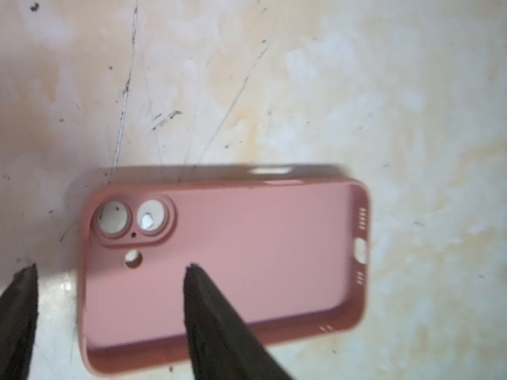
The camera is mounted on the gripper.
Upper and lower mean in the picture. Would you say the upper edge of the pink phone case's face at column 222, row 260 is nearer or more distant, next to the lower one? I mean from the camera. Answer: Nearer
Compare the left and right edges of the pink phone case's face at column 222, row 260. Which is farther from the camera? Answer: Right
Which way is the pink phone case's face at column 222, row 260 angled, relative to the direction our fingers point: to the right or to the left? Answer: Right
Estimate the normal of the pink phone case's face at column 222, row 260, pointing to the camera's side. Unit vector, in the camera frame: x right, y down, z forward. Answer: x=0.62, y=0.20, z=-0.76
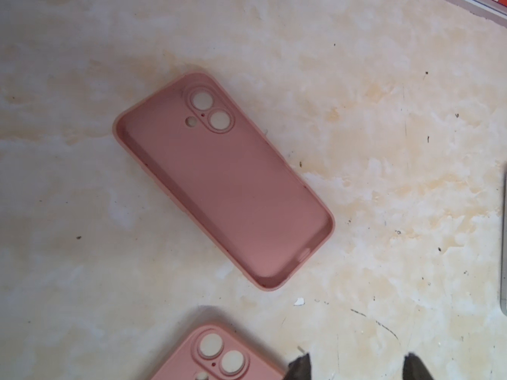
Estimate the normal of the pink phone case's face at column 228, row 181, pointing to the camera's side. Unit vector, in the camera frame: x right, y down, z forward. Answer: x=-0.05, y=-0.27, z=-0.96
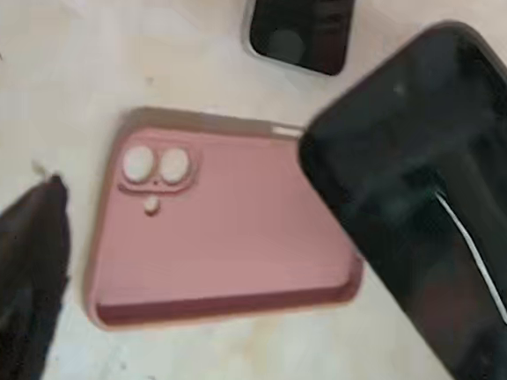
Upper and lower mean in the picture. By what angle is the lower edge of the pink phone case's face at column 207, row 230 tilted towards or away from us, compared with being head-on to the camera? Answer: Away by 9°
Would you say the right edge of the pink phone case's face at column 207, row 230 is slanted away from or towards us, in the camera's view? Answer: Away
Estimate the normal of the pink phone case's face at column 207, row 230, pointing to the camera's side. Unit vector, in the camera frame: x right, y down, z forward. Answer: x=0.52, y=0.09, z=-0.85
